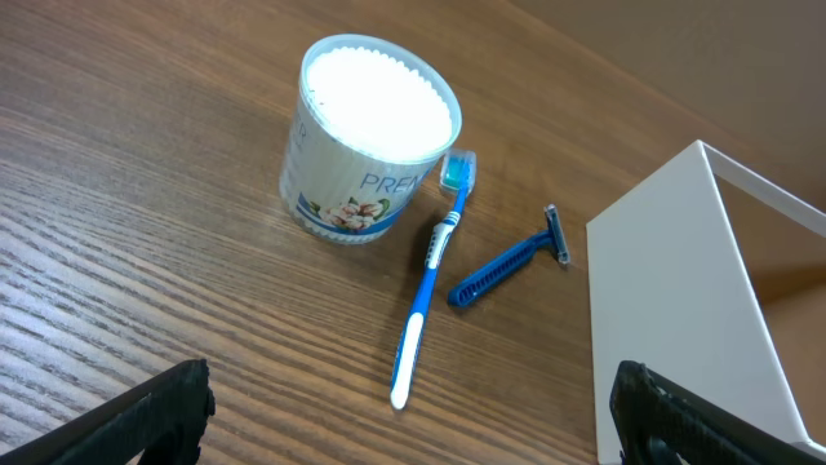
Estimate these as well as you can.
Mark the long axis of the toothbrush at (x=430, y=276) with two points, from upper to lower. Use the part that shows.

(x=469, y=151) and (x=390, y=407)

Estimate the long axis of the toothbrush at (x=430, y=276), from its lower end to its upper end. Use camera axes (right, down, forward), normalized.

[0.27, -0.73, 0.63]

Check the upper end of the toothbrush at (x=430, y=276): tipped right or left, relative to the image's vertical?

Right.

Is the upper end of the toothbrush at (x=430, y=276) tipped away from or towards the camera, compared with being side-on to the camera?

Away from the camera.

